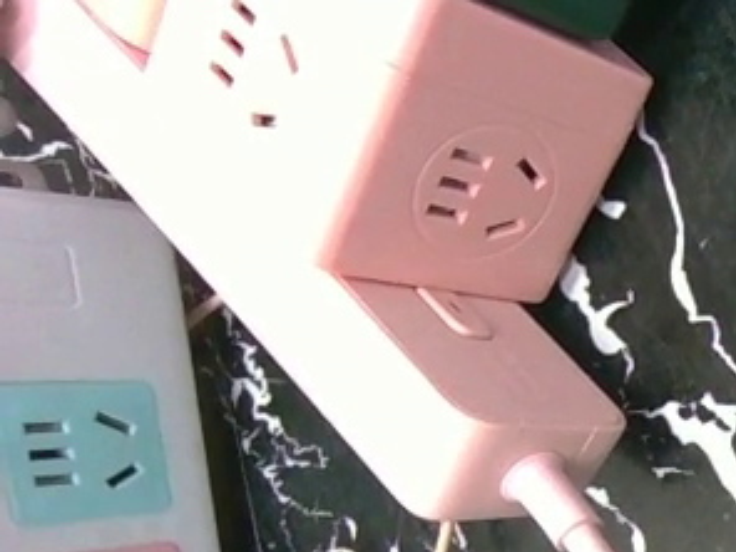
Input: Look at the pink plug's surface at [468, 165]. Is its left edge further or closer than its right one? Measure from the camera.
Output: Closer.
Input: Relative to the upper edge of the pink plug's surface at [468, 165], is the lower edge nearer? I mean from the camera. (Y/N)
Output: N
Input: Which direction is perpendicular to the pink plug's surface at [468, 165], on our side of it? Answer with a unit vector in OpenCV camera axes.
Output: x=0.43, y=0.51, z=-0.75
